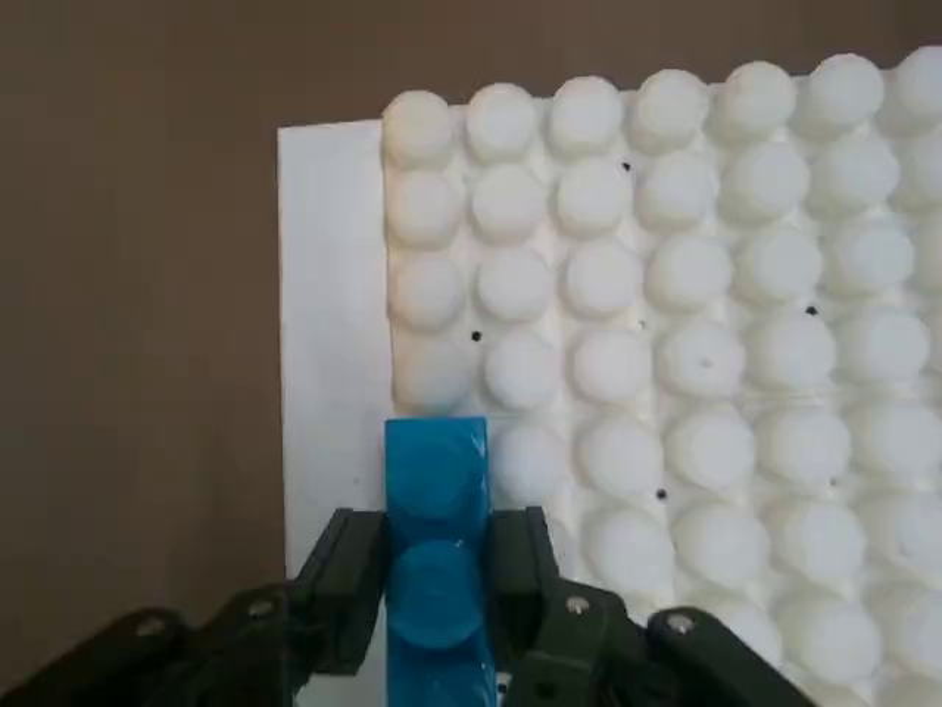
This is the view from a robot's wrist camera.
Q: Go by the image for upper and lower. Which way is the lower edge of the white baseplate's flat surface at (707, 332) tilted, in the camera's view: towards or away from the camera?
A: Towards.
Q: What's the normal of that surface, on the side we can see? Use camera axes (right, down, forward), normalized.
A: x=-0.06, y=-0.13, z=-0.99
